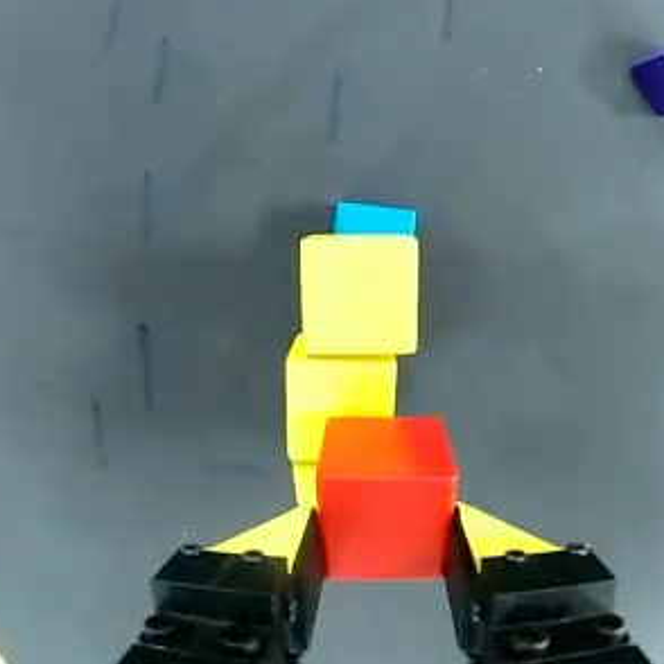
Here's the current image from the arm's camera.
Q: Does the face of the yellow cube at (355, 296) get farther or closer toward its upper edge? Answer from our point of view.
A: closer
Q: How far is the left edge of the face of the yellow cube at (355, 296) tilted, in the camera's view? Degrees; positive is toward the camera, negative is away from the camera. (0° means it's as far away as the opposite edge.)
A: 0
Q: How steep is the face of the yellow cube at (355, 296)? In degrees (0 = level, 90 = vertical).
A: 1°
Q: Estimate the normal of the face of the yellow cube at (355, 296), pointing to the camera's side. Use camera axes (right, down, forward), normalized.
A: (-0.05, 0.24, -0.97)
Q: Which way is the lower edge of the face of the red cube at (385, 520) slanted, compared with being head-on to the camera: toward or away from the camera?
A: away
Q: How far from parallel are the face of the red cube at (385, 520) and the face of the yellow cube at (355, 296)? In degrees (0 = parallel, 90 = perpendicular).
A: 4°
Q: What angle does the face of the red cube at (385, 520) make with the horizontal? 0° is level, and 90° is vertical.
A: 5°
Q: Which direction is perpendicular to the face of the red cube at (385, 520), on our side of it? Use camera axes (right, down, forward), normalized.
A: (-0.12, 0.26, -0.96)
